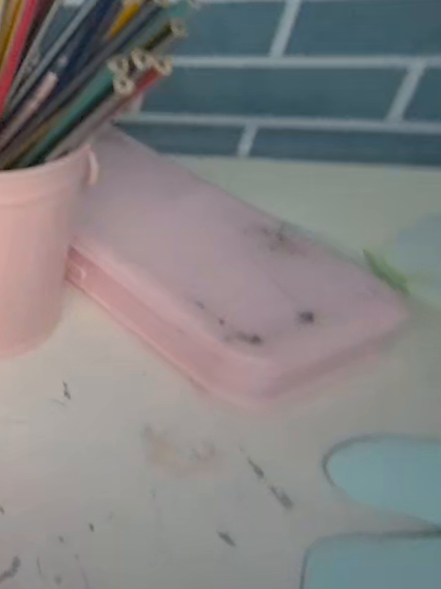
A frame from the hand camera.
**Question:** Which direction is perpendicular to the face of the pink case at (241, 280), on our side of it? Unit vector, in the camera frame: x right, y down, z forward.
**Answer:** (0.24, -0.70, -0.68)

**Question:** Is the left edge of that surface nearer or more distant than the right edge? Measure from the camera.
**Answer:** nearer

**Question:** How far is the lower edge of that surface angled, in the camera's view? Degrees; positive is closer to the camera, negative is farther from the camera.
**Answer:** 47

